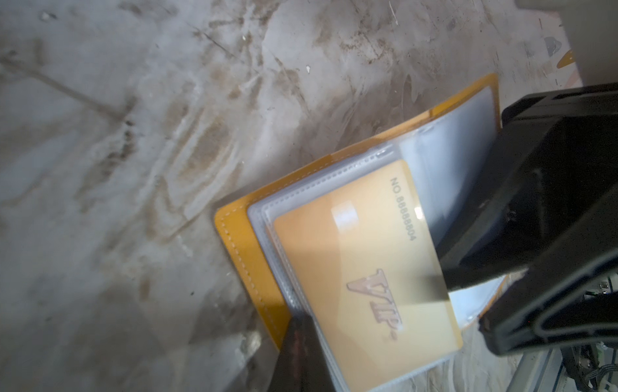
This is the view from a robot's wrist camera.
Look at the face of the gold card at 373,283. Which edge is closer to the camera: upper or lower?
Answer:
upper
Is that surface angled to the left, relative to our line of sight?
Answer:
no
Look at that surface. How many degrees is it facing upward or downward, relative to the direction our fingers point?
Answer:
up by 19°
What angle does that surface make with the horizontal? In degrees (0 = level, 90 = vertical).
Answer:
29°
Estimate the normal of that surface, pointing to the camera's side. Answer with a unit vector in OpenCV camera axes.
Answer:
(0.11, 0.08, -0.99)
